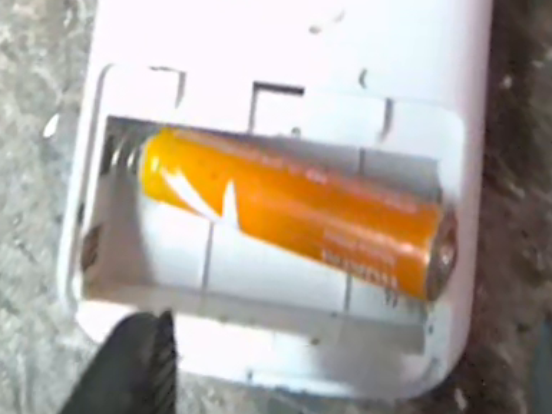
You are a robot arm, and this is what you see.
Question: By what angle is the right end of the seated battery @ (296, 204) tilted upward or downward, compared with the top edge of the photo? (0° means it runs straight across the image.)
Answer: 21 degrees down

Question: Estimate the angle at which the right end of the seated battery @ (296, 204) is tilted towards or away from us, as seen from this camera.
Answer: 18 degrees towards

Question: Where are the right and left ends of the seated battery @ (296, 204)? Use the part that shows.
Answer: (452, 263) and (144, 147)

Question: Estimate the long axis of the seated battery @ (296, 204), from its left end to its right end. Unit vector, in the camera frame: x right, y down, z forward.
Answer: (0.90, 0.31, -0.32)

